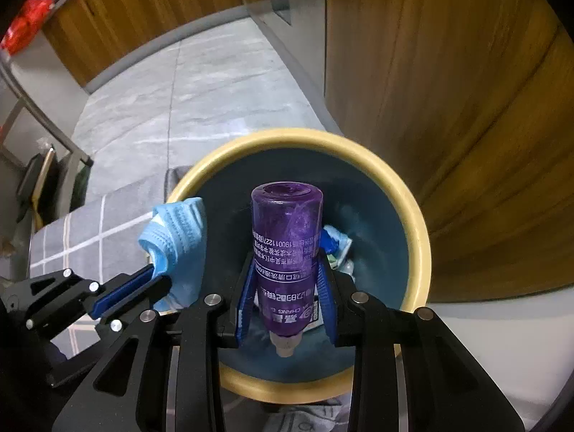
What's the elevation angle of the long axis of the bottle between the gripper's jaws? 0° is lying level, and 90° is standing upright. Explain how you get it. Ends: upper (287, 181); lower (287, 356)
Axis, lower to upper (right, down, forward): x=0.00, y=-0.92, z=-0.38
Up: x=-0.09, y=-0.33, z=-0.94
Result: 41 deg
